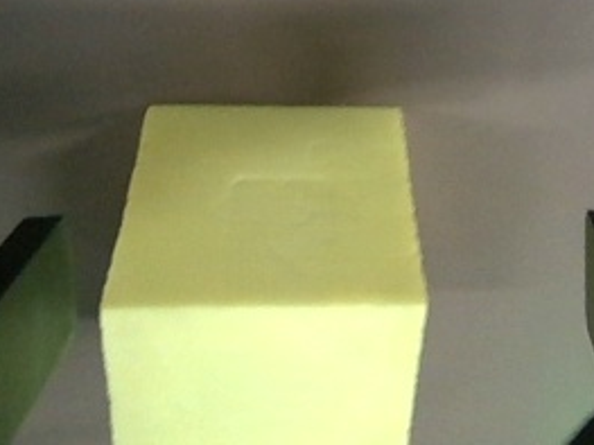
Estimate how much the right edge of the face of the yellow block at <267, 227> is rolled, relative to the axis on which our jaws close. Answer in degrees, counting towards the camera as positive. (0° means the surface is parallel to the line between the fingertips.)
-3
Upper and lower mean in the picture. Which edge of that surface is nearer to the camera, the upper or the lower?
Lower
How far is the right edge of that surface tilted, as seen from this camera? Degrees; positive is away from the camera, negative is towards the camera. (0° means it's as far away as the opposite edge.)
-3
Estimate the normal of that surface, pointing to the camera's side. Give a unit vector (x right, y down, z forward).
x=-0.01, y=-0.68, z=-0.73
